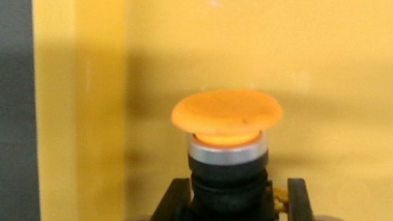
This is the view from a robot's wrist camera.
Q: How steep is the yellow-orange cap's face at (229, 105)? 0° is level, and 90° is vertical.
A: 80 deg
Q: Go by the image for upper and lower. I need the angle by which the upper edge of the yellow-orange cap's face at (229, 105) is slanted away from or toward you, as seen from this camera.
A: 62 deg away
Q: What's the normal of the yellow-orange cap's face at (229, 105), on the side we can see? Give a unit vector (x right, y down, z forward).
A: x=0.00, y=-0.87, z=-0.48
